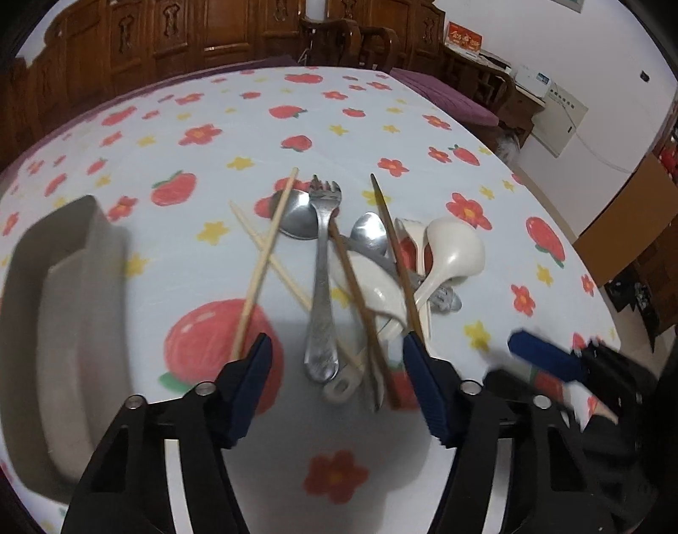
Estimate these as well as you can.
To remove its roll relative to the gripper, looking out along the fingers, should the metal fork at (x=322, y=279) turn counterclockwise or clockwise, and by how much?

0°

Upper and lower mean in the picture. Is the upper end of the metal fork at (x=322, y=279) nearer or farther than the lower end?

Farther

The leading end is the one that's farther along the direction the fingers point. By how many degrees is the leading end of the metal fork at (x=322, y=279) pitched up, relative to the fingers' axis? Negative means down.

47

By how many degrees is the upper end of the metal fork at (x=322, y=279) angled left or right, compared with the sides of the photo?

Right by 2°

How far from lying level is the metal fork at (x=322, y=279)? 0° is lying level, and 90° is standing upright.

5°

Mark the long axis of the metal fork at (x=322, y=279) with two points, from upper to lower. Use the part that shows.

(x=325, y=175) and (x=320, y=382)

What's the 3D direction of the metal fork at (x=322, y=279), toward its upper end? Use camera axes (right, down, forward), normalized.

x=0.00, y=-0.88, z=0.47

